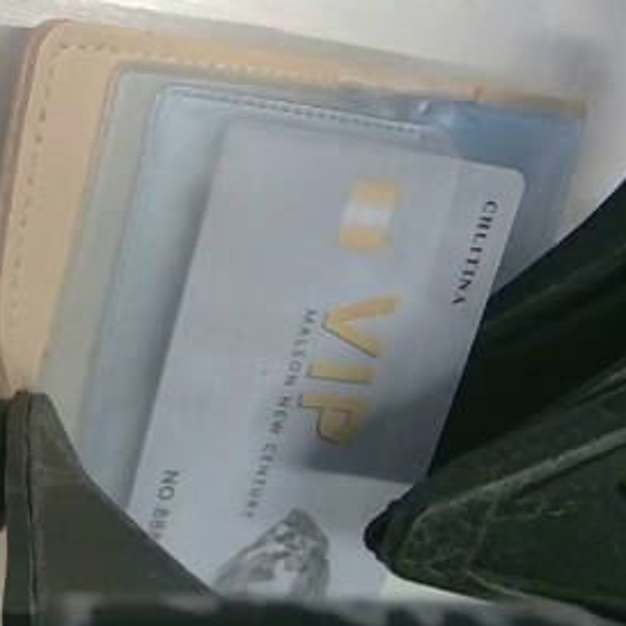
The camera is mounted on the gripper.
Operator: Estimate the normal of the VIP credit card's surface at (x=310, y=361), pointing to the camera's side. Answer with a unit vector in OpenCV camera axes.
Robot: x=0.46, y=0.33, z=-0.82
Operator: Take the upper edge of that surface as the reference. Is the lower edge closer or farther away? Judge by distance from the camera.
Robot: Farther away.
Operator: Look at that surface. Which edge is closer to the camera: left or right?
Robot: The left edge.
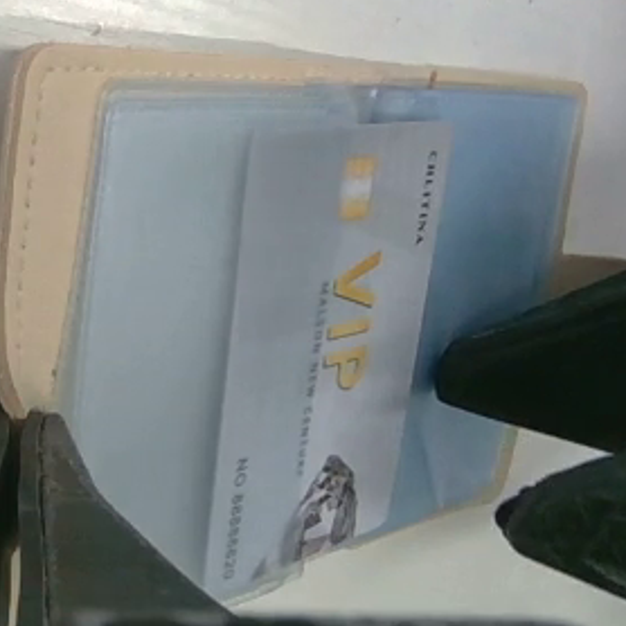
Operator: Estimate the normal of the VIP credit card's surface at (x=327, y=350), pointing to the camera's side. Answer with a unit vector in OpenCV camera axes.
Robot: x=0.75, y=0.25, z=-0.62
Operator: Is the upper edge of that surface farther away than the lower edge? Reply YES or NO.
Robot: NO
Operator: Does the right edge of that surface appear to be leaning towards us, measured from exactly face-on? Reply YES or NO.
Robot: NO
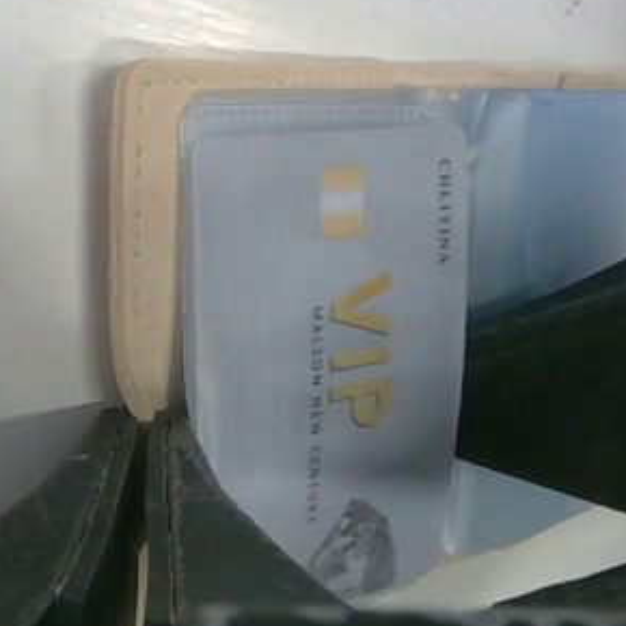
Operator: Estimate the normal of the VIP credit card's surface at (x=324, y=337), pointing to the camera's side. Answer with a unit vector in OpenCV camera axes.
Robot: x=0.54, y=0.20, z=-0.81
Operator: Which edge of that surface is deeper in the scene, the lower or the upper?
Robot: The lower edge.
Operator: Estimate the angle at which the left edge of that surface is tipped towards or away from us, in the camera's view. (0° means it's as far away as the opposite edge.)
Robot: 35 deg towards us.
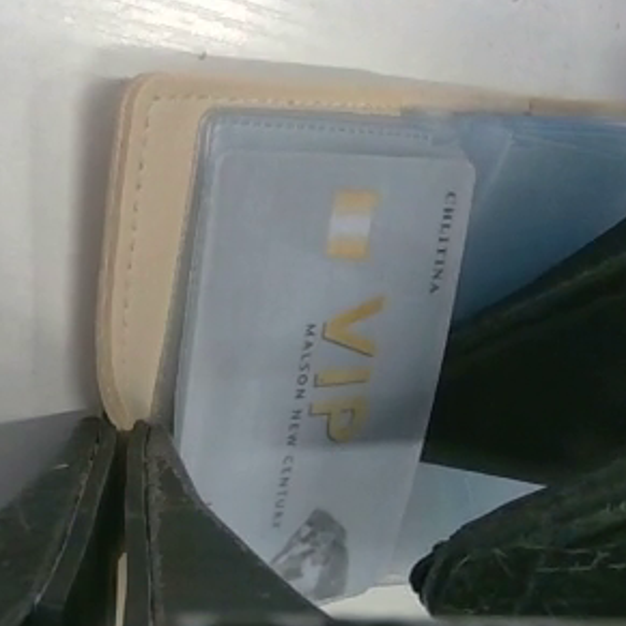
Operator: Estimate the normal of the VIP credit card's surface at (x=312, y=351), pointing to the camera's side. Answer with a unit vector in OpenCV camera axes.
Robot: x=0.58, y=0.32, z=-0.75
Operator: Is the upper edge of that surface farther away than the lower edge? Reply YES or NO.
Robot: NO
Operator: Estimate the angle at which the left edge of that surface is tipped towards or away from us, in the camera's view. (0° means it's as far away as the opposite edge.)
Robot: 38 deg towards us.
